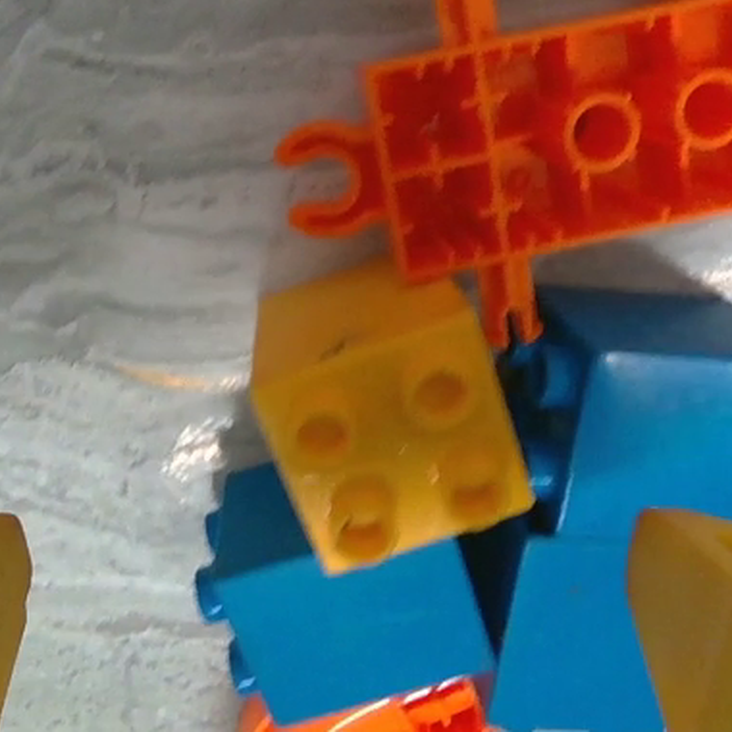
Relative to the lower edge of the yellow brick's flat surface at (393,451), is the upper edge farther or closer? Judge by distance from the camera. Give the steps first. Normal (right, down, forward): x=0.10, y=0.37, z=-0.92
Result: closer
